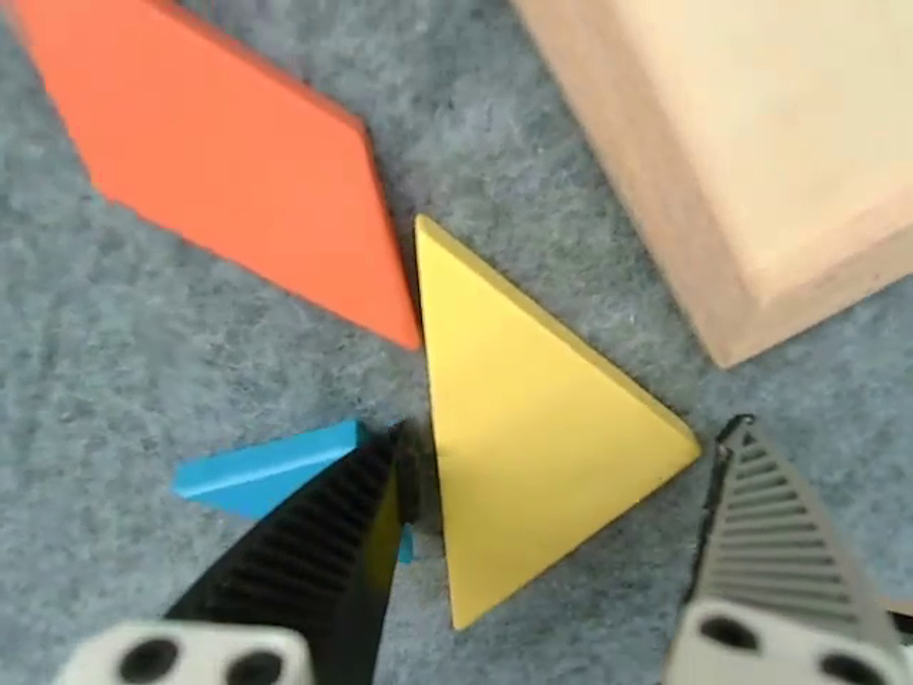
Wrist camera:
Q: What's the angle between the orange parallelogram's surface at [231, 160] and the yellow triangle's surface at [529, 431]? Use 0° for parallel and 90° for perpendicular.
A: 1 degree
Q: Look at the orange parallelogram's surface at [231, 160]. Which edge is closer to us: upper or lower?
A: the upper edge
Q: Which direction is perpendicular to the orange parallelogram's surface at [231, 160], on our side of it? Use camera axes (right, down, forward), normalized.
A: [0.08, 0.52, -0.85]
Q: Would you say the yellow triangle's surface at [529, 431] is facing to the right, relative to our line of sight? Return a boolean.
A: true
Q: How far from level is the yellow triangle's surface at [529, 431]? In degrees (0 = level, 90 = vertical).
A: 1 degree
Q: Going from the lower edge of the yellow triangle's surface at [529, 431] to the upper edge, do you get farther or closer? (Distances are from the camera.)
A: closer
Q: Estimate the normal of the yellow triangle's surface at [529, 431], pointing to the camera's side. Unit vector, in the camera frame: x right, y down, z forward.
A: [0.07, 0.53, -0.84]
